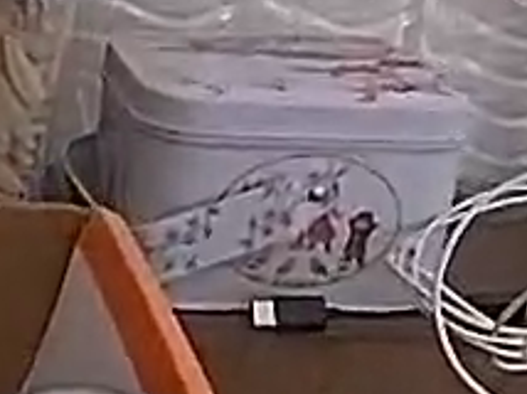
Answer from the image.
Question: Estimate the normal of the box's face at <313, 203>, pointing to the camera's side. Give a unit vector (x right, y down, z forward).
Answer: (0.36, 0.20, -0.91)

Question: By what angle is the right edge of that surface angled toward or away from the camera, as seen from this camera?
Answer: away from the camera by 23 degrees

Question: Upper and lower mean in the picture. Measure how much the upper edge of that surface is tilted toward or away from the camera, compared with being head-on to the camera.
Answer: toward the camera by 13 degrees

